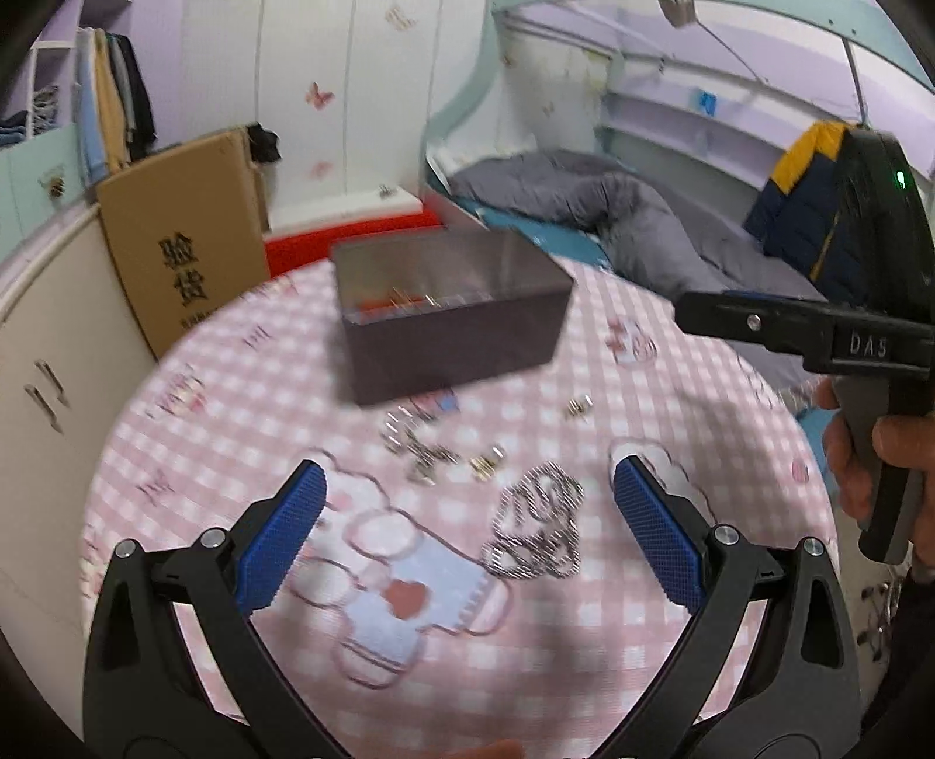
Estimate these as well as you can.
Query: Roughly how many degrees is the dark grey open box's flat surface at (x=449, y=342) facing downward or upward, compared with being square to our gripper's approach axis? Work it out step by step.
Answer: Normal (right, down, forward): (0.36, 0.69, -0.63)
Fingers: (0.00, -0.31, 0.95)
Result: Down by 29 degrees.
